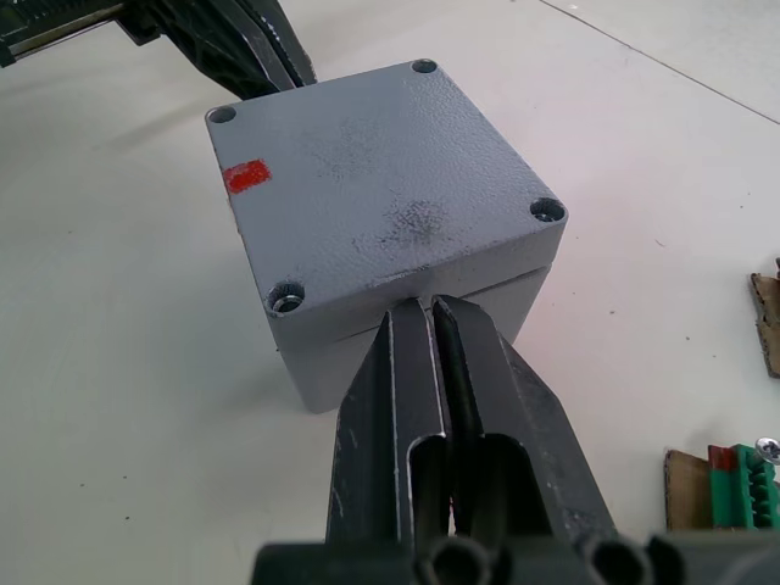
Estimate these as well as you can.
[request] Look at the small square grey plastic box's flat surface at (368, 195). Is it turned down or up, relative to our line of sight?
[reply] up
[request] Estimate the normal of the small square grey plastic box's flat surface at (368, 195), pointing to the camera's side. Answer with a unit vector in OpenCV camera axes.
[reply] (-0.01, -0.58, -0.82)
